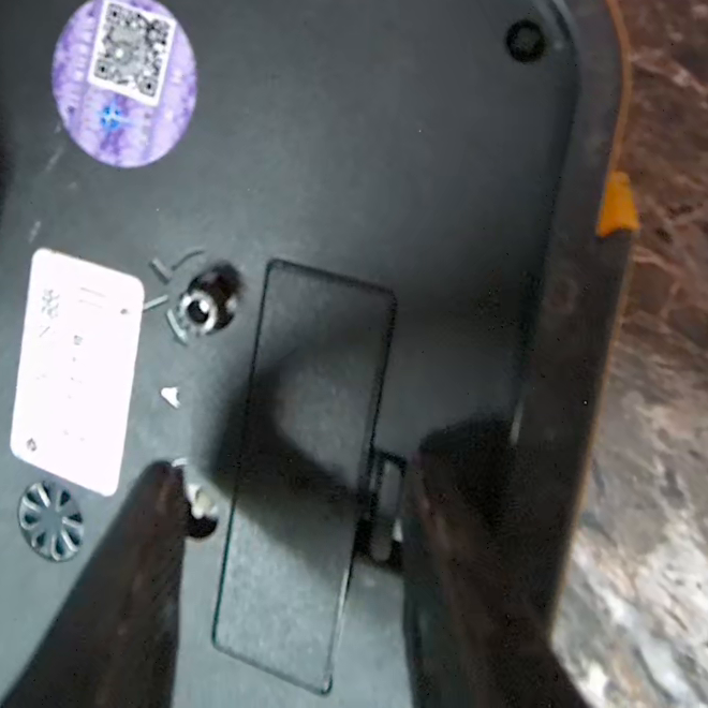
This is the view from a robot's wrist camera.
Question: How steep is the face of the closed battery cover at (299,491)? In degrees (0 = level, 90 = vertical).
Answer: 1°

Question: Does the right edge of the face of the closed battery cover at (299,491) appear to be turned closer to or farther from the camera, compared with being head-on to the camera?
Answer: Closer

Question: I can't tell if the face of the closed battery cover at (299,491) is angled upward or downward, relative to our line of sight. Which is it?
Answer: Down

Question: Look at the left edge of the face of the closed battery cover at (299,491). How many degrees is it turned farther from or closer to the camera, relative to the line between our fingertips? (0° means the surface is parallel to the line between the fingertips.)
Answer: Farther by 17°

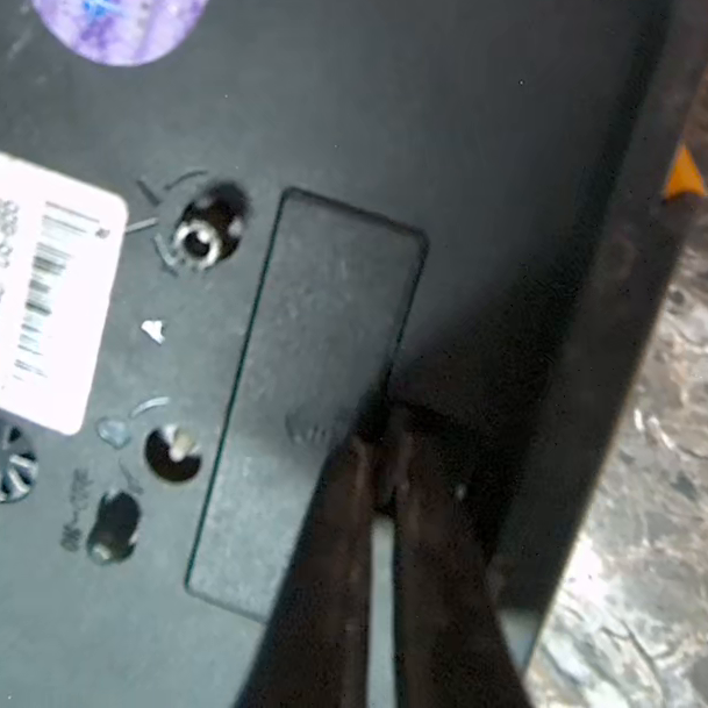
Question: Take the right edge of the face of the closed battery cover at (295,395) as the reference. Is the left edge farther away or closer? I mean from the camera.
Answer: Farther away

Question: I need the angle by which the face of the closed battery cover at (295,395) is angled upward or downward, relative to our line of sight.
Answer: Down by 33°

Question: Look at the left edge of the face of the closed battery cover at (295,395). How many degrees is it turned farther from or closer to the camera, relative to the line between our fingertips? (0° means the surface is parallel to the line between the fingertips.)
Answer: Farther by 8°

